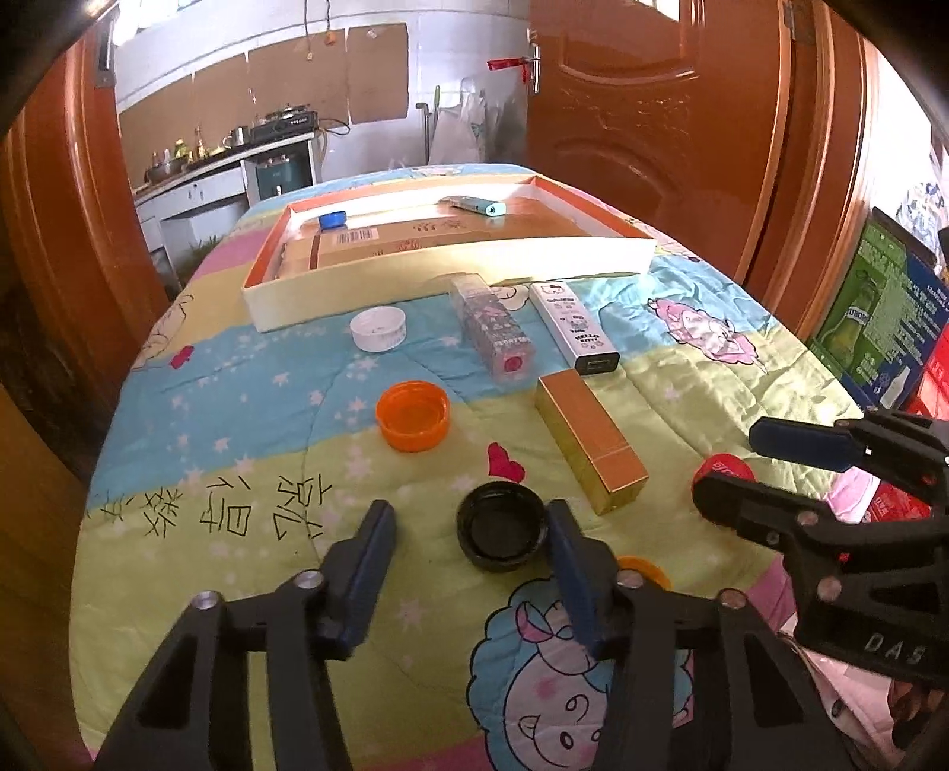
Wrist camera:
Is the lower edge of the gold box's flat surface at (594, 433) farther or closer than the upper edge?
Closer
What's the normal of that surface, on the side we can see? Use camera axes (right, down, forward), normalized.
(-0.07, -0.70, -0.71)
